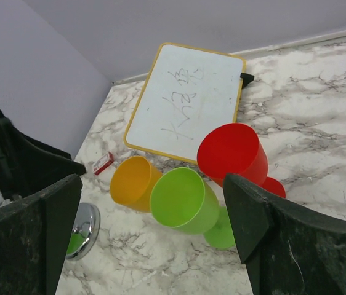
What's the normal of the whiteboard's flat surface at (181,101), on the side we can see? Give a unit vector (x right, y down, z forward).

x=0.03, y=-0.43, z=-0.90

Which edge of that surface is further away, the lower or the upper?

The upper edge.

